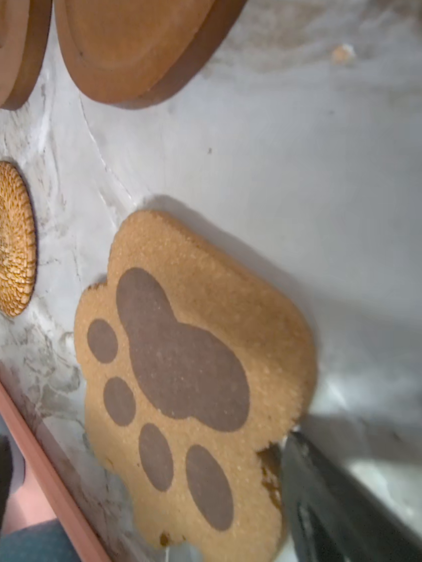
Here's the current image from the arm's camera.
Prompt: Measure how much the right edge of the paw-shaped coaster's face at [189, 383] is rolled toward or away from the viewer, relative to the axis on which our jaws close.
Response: Toward the viewer by 48 degrees.

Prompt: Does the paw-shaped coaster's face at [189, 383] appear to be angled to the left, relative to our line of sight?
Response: Yes.

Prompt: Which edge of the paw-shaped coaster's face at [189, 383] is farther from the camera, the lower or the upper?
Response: The lower edge.

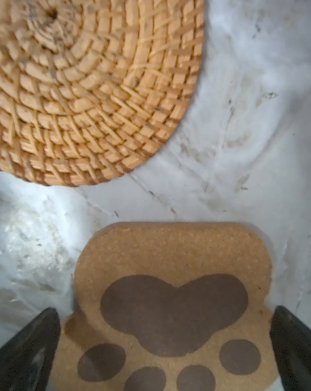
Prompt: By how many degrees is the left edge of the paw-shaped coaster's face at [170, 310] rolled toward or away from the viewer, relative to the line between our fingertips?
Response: Toward the viewer by 5 degrees.

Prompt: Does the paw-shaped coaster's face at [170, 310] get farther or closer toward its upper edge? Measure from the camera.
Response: Closer.

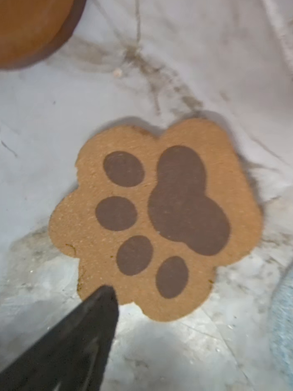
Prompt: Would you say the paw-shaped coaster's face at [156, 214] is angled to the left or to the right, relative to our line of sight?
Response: To the left.

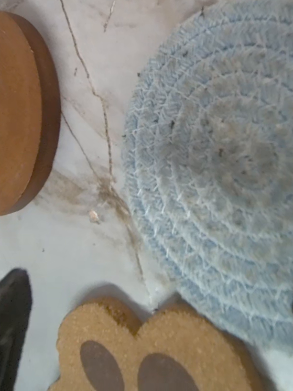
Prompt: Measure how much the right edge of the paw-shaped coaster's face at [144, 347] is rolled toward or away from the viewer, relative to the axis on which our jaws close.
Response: Toward the viewer by 31 degrees.

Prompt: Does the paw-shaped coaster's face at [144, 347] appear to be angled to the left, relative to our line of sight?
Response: Yes.

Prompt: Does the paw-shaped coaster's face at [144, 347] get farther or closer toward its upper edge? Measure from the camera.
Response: Closer.

